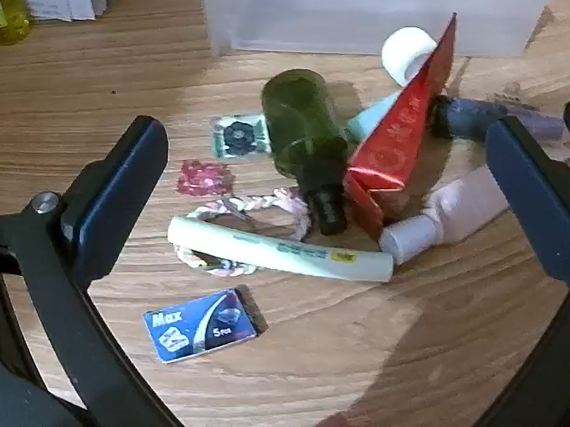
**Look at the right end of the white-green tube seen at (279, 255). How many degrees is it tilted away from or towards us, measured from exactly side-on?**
towards us by 3 degrees

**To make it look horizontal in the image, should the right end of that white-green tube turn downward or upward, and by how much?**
turn it upward by 11 degrees

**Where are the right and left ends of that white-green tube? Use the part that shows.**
(392, 269) and (168, 227)

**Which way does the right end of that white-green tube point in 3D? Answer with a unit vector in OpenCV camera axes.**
(0.98, 0.18, -0.06)

